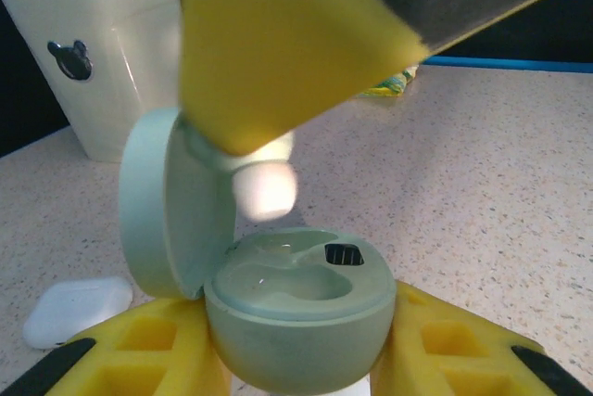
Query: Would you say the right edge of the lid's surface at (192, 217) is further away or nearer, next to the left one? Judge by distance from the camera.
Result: Further away.
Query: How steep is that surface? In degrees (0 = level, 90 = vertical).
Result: 88°.
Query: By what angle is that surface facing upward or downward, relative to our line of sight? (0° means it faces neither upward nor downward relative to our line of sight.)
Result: Up by 5°.
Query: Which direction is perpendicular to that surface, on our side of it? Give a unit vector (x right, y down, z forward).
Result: x=1.00, y=-0.05, z=-0.05
